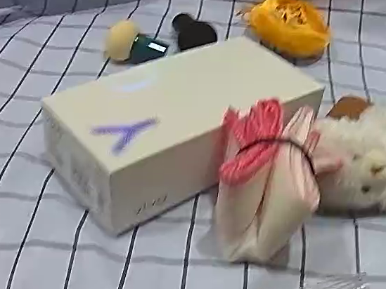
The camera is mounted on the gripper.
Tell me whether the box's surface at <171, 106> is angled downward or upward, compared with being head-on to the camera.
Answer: upward
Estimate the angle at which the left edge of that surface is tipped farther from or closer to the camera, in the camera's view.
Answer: closer to the camera by 7°
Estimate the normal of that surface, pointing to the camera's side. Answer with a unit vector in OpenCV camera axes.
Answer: (0.09, -0.78, -0.62)
